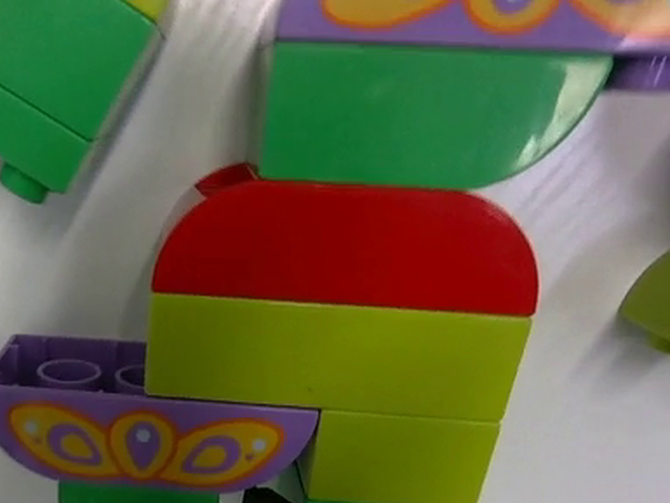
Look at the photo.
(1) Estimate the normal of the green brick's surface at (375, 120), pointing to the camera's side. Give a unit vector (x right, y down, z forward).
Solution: x=0.23, y=0.22, z=-0.95
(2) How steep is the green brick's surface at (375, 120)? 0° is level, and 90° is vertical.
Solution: 2°.
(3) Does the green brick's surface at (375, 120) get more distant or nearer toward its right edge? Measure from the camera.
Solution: More distant.
